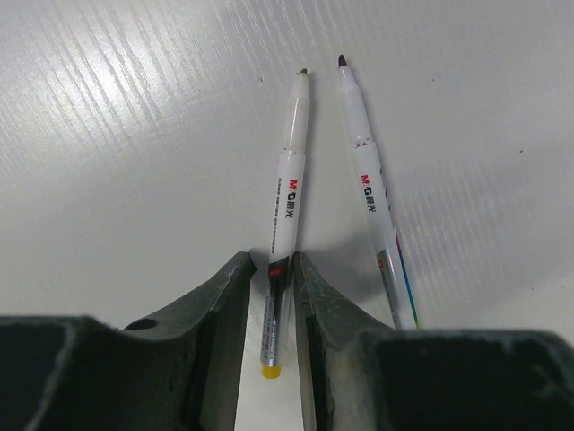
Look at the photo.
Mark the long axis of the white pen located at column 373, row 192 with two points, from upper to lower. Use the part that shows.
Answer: column 340, row 55 and column 406, row 329
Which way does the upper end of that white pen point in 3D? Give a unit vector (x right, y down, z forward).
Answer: (-0.28, -0.94, -0.21)
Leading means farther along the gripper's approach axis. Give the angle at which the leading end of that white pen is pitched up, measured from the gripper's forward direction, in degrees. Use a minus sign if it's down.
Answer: 54
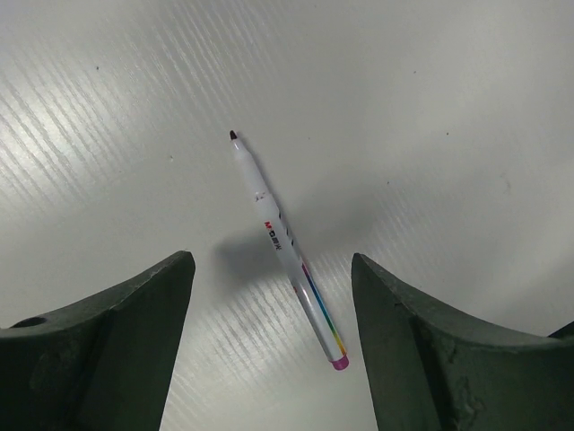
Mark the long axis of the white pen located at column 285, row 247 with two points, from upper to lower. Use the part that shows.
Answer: column 231, row 131 and column 343, row 369
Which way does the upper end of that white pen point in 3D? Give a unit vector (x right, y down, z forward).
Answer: (-0.41, -0.89, -0.19)
